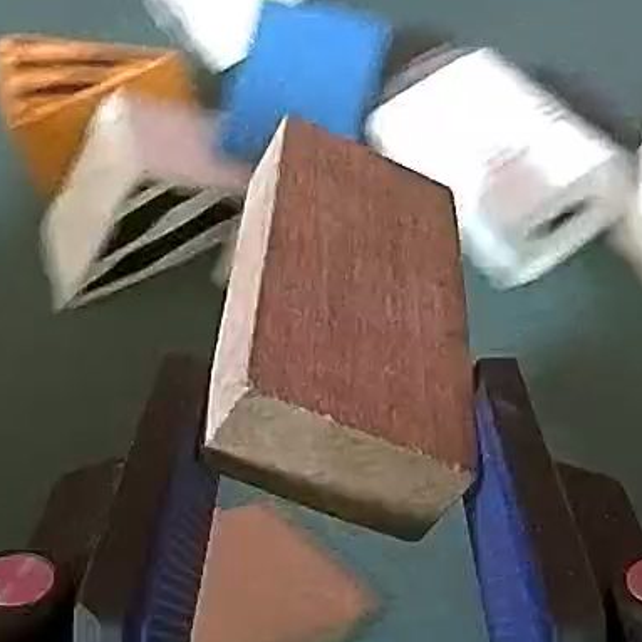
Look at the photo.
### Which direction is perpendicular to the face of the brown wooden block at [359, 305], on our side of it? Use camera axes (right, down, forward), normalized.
[0.38, -0.57, -0.73]

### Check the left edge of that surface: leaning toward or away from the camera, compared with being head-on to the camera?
toward

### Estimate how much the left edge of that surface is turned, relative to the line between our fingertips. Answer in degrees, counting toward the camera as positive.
22

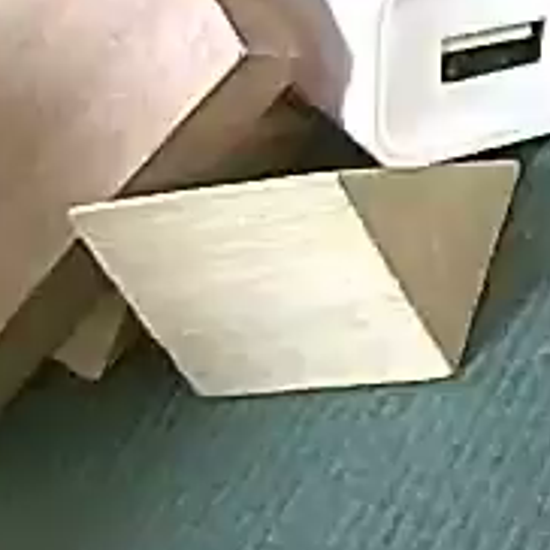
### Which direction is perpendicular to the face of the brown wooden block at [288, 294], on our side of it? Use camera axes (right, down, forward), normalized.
[-0.33, 0.66, -0.68]

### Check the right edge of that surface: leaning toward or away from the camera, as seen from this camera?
toward

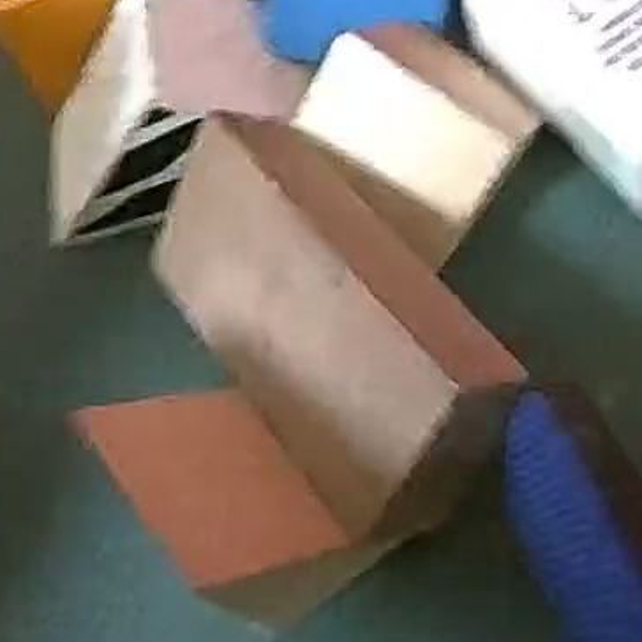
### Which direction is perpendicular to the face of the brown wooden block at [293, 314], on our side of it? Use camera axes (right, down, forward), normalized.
[-0.72, -0.03, -0.69]

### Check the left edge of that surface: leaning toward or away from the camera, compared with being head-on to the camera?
away

